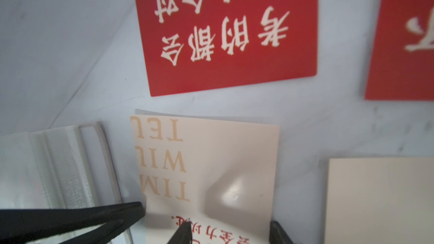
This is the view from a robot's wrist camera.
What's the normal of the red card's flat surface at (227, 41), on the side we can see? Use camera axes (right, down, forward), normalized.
(-0.35, 0.10, -0.93)

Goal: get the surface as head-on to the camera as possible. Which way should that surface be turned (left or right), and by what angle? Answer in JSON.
{"turn": "right", "degrees": 17}

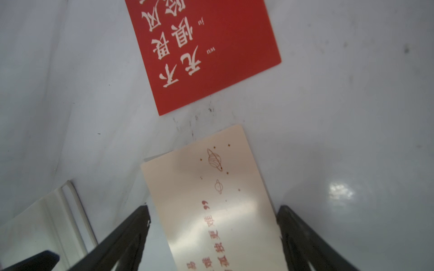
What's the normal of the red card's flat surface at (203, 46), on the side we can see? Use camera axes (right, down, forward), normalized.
(-0.32, 0.14, -0.94)

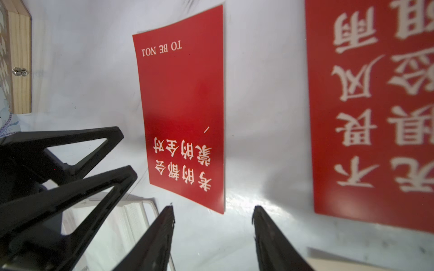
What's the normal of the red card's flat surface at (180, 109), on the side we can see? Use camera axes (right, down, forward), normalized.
(-0.48, 0.19, -0.85)

